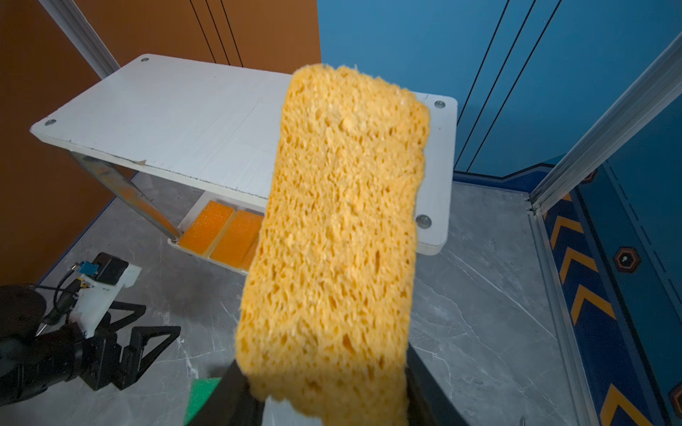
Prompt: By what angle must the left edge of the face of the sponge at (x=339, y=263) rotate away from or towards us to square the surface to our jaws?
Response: turn it towards us by 1 degree

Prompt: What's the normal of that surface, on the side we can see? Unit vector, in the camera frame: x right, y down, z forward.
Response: (0.02, -0.21, -0.98)

